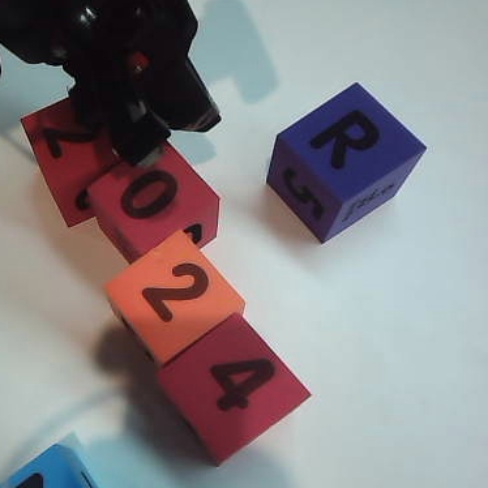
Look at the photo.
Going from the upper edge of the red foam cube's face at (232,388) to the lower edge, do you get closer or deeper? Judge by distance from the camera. Closer
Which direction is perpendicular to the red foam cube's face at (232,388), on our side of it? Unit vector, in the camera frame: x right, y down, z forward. [0.08, -0.39, -0.92]
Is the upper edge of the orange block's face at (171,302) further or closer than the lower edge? Further
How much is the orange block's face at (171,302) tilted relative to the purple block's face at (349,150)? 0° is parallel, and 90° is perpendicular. 1°
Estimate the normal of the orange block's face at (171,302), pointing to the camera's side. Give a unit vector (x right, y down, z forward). [0.07, -0.39, -0.92]
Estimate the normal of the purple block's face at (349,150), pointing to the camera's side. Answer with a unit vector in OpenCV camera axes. [0.07, -0.38, -0.92]
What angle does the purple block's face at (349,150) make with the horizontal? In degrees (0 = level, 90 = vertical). 1°
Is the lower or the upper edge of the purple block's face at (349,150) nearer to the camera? Lower
